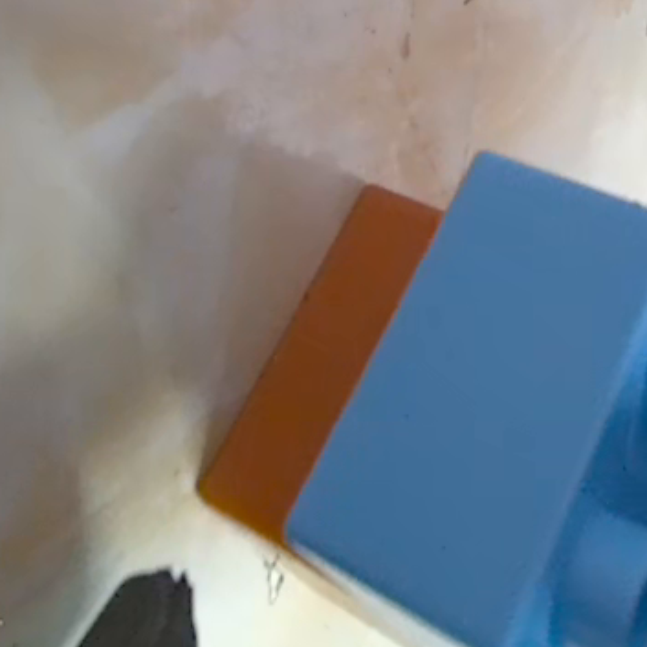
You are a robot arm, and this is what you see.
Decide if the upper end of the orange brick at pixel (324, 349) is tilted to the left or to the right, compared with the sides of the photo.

Right

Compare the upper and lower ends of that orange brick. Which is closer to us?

Lower

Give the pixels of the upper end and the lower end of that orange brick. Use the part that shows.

(407, 190) and (234, 521)

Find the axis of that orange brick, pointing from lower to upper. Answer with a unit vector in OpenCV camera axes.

(0.49, -0.85, 0.18)

